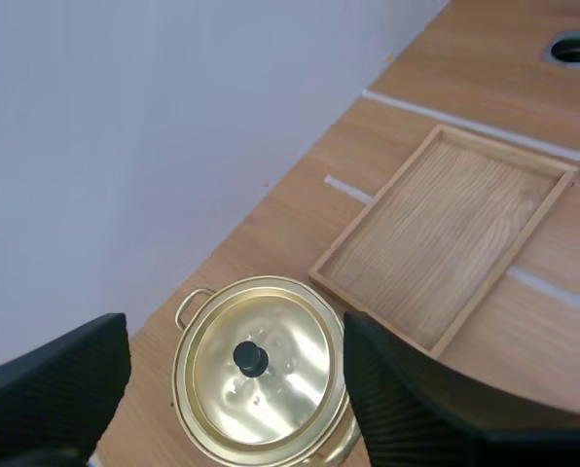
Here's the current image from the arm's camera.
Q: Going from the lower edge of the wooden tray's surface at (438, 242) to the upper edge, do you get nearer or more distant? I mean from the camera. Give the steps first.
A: Normal (right, down, forward): x=-0.30, y=-0.51, z=-0.80
Result: More distant.
